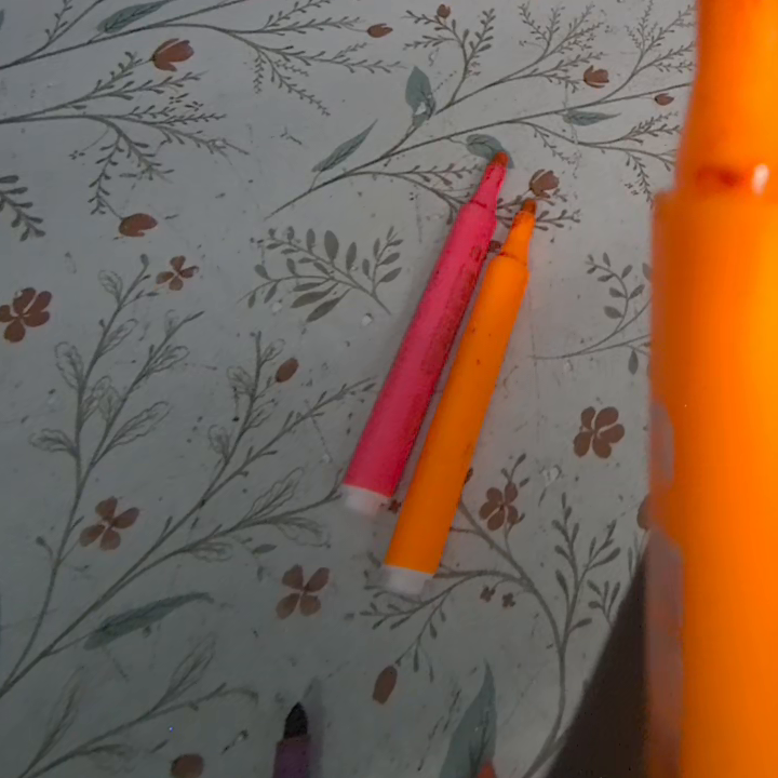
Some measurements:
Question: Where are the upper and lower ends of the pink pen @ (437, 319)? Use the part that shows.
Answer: (504, 154) and (359, 512)

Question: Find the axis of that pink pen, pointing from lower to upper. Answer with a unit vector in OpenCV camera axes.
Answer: (0.34, -0.92, 0.19)

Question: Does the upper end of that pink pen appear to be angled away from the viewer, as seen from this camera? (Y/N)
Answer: Y

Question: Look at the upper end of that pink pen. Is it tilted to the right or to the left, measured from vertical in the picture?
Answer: right

